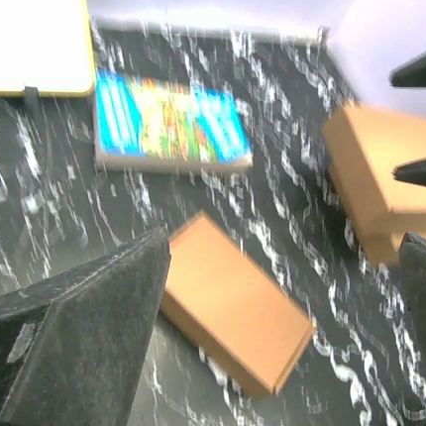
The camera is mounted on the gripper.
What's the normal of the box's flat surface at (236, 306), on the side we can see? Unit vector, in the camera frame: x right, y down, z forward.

[0.36, -0.47, -0.80]

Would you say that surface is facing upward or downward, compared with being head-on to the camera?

Upward.

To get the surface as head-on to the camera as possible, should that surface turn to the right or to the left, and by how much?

Turn it 25° to the left.

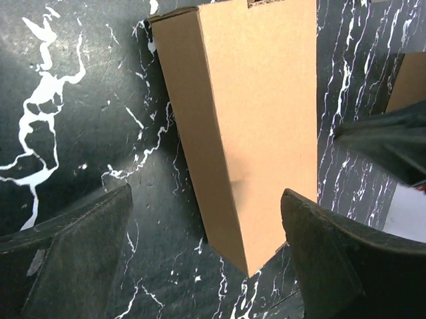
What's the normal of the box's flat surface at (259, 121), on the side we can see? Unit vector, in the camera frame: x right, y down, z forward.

[0.63, 0.25, -0.73]

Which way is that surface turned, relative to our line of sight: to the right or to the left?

To the right.

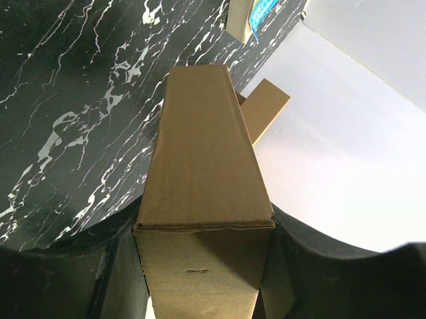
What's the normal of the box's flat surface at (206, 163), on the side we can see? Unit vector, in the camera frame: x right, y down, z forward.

[0.04, -0.77, -0.63]

